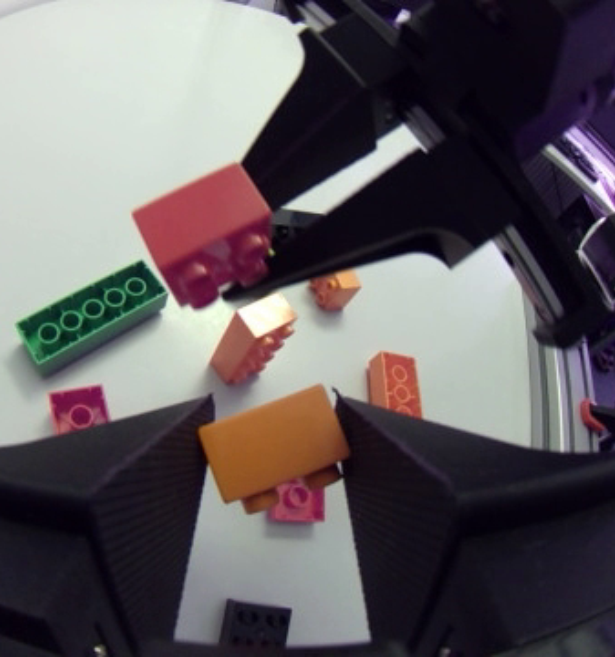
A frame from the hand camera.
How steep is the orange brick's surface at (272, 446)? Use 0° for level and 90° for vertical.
24°
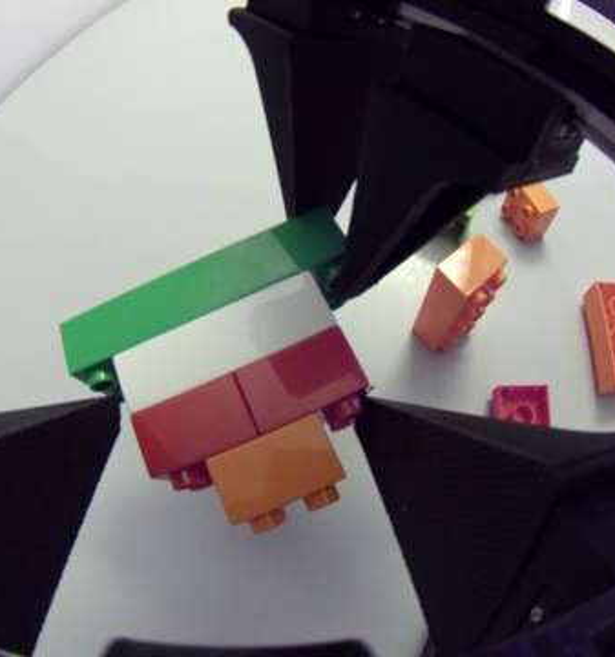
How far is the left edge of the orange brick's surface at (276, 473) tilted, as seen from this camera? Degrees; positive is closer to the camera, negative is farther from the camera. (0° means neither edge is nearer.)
-4
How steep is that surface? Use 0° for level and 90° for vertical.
3°
